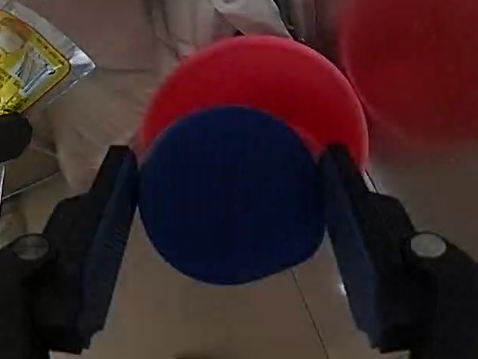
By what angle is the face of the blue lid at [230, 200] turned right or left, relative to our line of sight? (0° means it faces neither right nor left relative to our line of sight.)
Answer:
2° right
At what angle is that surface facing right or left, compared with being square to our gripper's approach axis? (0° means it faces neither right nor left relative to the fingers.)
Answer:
2° right
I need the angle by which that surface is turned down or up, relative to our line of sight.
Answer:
10° down
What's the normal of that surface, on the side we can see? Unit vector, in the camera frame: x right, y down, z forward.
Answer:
x=0.06, y=0.13, z=-0.99
